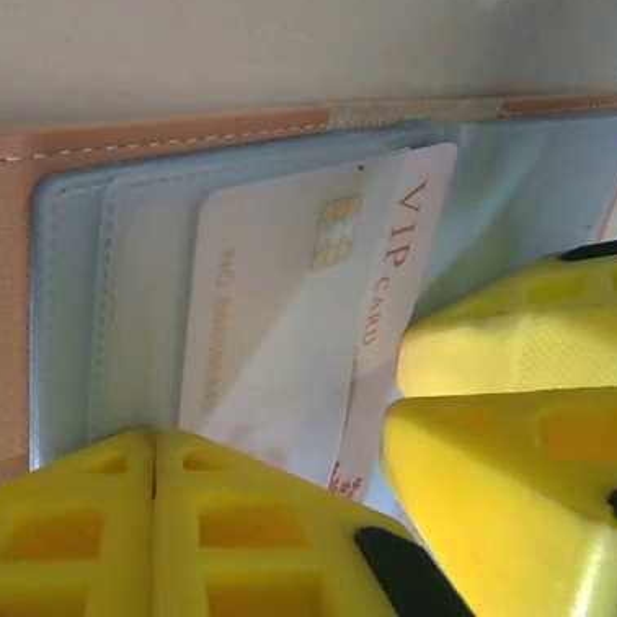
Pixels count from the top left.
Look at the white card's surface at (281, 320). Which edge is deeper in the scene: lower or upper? the lower edge
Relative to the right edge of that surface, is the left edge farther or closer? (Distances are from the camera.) closer
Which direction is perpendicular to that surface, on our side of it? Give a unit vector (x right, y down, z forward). x=0.68, y=0.45, z=-0.57
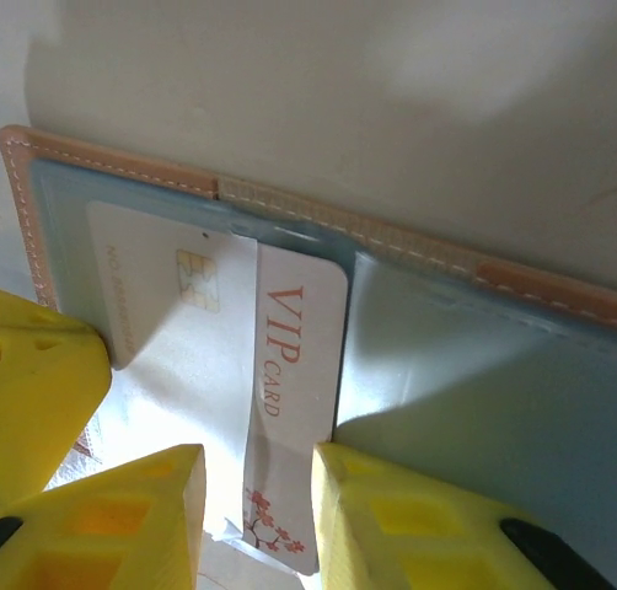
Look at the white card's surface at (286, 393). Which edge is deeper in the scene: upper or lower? the lower edge
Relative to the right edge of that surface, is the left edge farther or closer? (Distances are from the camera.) farther
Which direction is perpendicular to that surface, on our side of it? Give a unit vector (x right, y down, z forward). x=-0.42, y=0.43, z=-0.80
